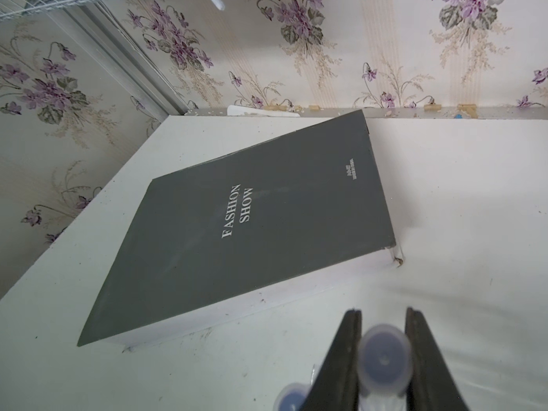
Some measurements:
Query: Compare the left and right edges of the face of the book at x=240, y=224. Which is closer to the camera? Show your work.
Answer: Normal (right, down, forward): [-0.48, -0.53, -0.69]
Result: right
